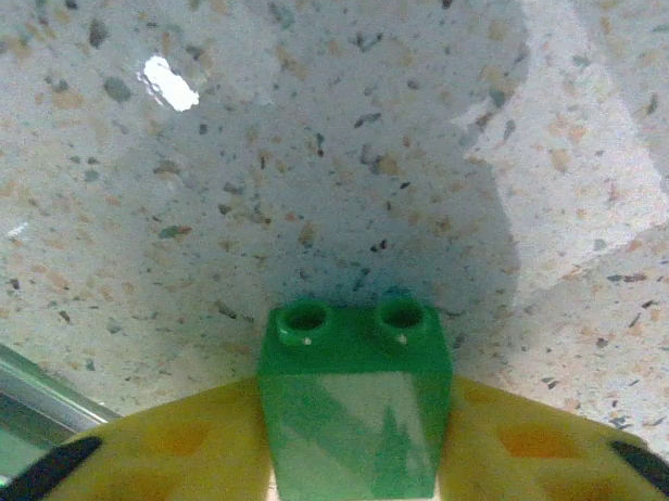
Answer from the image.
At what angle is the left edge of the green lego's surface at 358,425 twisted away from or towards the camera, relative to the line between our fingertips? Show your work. Normal (right, down, forward): x=-0.01, y=0.49, z=-0.87
Line between the fingertips: x=1.00, y=0.00, z=-0.05
Result: Towards by 2°
